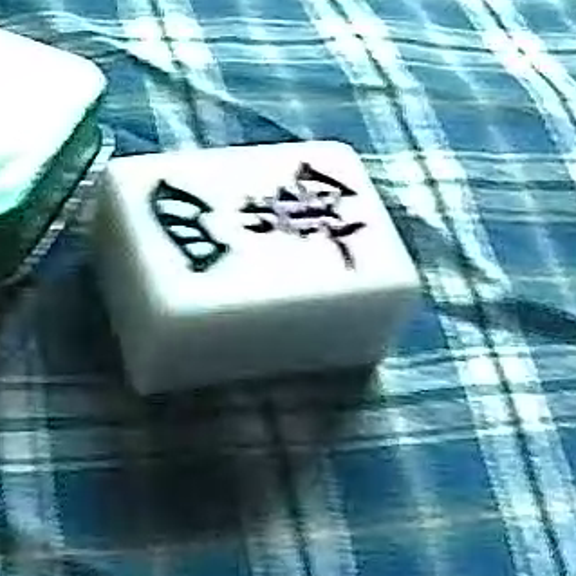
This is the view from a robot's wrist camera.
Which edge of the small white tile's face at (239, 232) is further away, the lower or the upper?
the upper edge
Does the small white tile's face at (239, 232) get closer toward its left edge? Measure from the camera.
yes
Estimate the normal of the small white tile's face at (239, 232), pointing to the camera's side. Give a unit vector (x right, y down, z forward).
[0.26, -0.62, -0.73]
